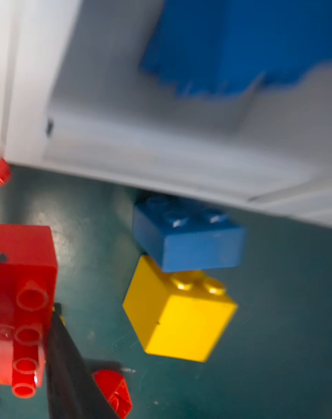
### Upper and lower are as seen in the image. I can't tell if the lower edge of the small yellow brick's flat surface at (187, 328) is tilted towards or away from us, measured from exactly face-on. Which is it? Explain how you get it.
Normal (right, down, forward): x=0.47, y=0.37, z=-0.80
Result: away from us

